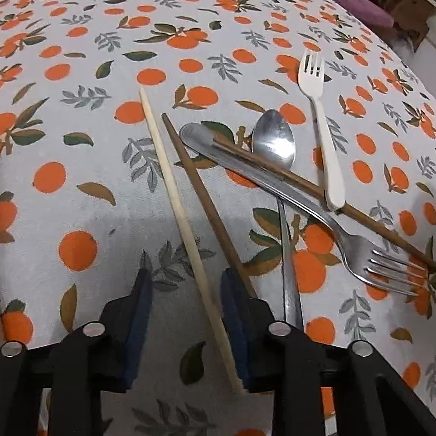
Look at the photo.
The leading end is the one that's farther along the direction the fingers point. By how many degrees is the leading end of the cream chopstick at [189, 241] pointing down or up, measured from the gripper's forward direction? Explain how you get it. Ends: upper [140, 87]; lower [239, 394]
Axis, lower to upper (right, down, forward): x=-0.33, y=-0.89, z=0.31
Fingers: x=-0.12, y=-0.30, z=0.95
Result: 51 degrees up
